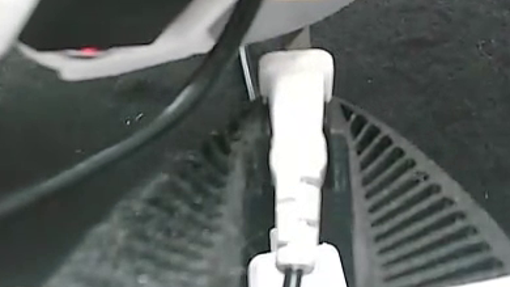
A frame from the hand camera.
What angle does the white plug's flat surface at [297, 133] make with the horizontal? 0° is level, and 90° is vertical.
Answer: 10 degrees
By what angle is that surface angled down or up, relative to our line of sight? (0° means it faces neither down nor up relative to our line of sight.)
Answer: up by 21 degrees
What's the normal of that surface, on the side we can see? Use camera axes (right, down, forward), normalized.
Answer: (0.03, -0.35, -0.94)
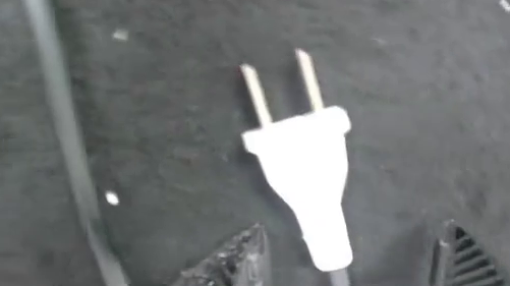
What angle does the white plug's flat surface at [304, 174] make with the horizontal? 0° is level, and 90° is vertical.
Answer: 6 degrees
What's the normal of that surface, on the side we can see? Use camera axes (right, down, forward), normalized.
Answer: (-0.11, 0.26, -0.96)
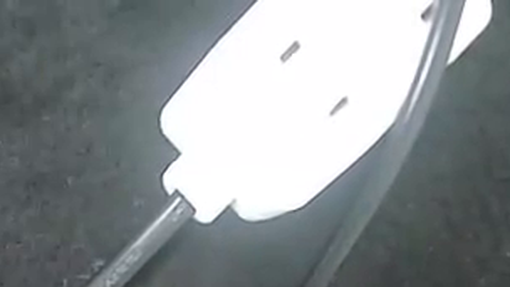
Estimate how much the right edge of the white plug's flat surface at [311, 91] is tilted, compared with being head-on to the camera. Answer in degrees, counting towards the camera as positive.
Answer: -25
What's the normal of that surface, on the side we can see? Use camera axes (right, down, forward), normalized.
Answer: (0.36, -0.11, -0.93)
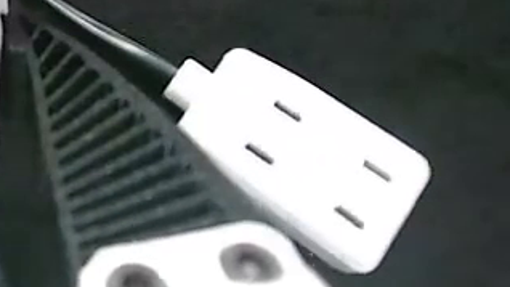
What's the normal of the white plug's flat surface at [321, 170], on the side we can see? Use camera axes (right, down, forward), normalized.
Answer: (0.17, -0.20, -0.97)
